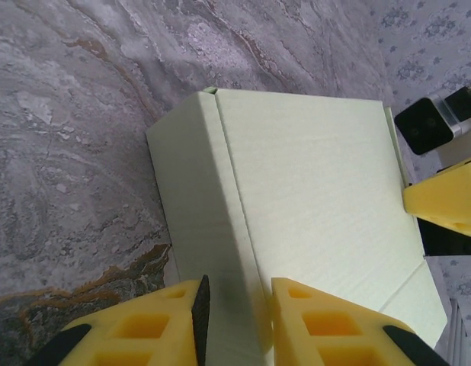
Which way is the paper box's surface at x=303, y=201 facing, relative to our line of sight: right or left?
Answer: Right.
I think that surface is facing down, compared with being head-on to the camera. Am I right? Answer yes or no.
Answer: No.
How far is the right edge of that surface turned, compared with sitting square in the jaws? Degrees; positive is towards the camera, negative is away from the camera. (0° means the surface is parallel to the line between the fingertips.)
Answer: -42
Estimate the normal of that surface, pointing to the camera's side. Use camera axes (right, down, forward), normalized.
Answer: x=0.67, y=-0.18, z=-0.72
